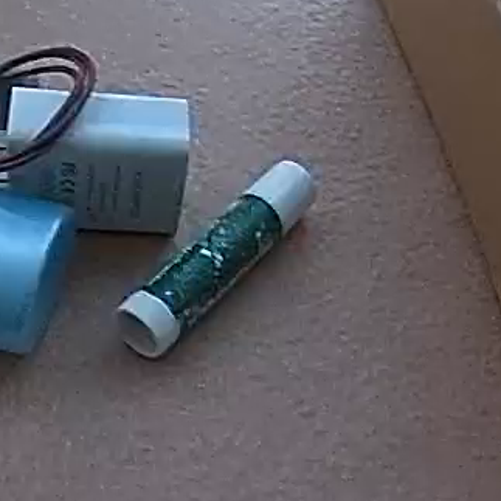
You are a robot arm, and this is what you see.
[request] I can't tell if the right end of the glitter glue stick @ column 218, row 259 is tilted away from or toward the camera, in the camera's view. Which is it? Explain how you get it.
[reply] Ends: right column 308, row 170; left column 126, row 347
Axis, left to right (right, down, forward): (0.59, -0.58, 0.57)
Result: Away
